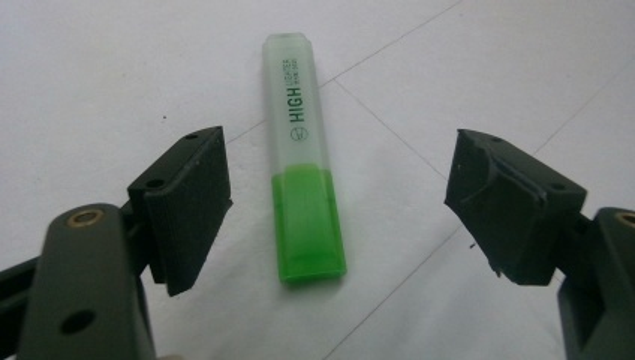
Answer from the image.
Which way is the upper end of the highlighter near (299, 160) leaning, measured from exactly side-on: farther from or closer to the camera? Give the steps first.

Ends: upper (281, 33); lower (316, 281)
Axis, lower to upper (right, down, forward): x=-0.15, y=-0.89, z=0.42
Result: Farther from the camera

